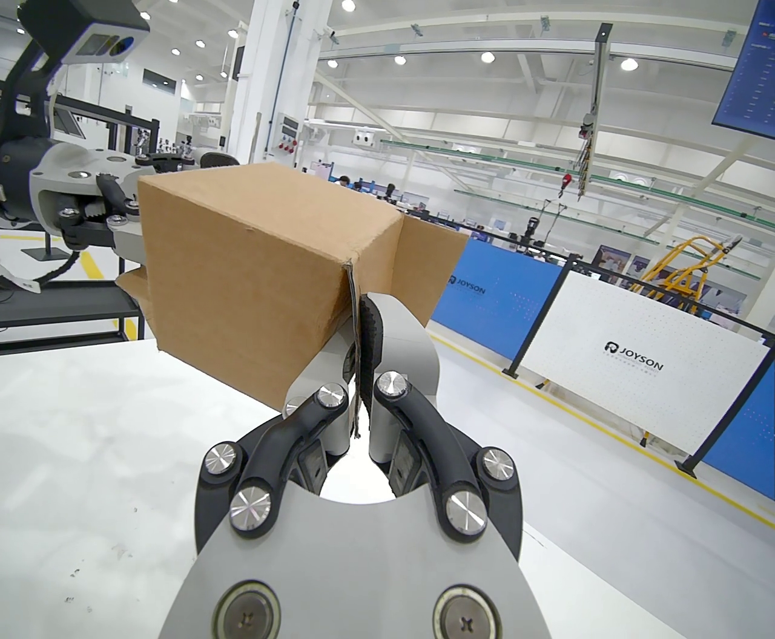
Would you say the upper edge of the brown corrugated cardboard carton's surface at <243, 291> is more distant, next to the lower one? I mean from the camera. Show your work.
Normal (right, down, forward): (-0.26, 0.47, -0.84)
Result: No.
